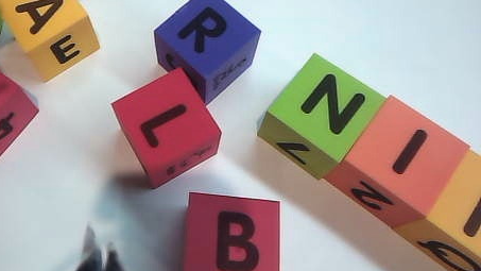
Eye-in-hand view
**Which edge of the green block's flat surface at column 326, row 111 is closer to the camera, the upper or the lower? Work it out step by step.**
Normal (right, down, forward): [0.09, -0.28, -0.95]
Result: The lower edge.

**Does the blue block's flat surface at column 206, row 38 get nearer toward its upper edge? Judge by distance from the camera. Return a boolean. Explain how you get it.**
Normal (right, down, forward): [0.09, -0.29, -0.95]
Result: False

